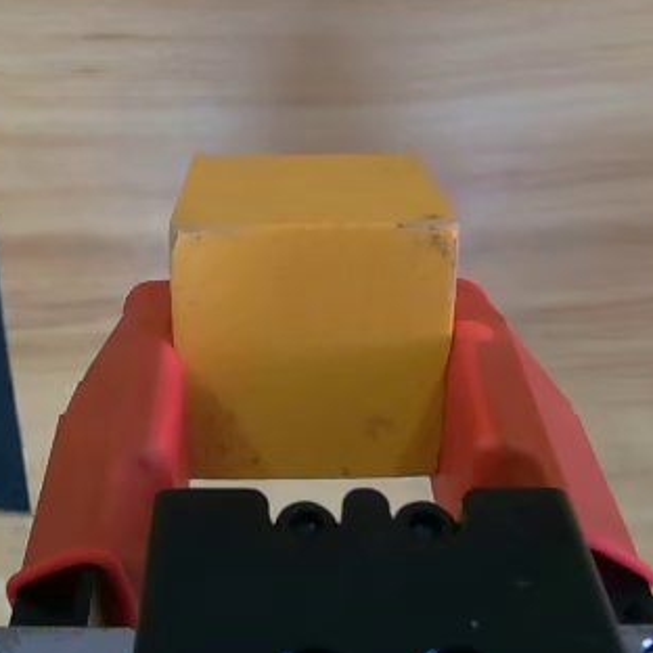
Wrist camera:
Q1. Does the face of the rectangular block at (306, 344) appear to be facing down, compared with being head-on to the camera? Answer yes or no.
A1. yes

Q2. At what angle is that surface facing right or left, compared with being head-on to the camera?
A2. right by 2 deg

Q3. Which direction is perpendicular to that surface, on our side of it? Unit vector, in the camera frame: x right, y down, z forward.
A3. (0.06, 0.43, -0.90)

